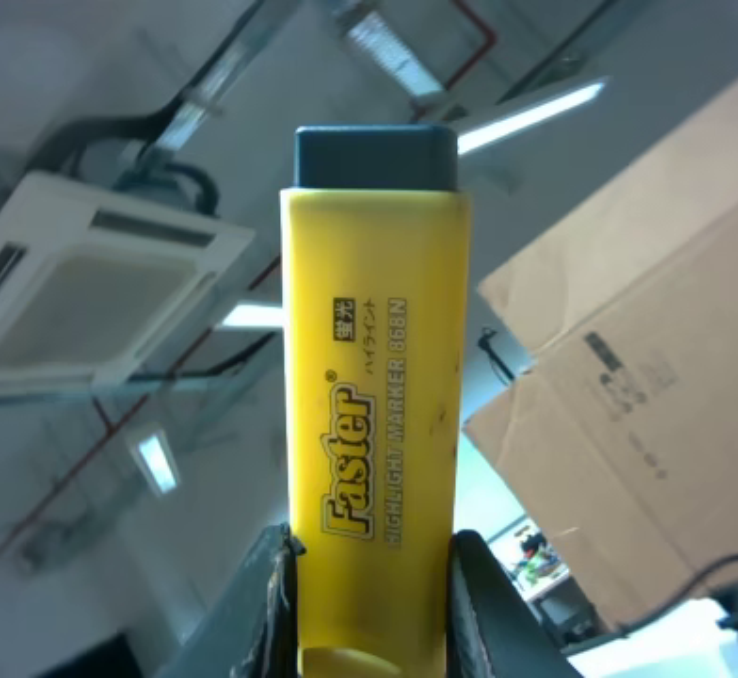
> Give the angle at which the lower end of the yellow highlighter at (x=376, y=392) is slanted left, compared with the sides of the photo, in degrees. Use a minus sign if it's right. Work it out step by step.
Ends: lower (x=382, y=677); upper (x=371, y=127)
Result: -1
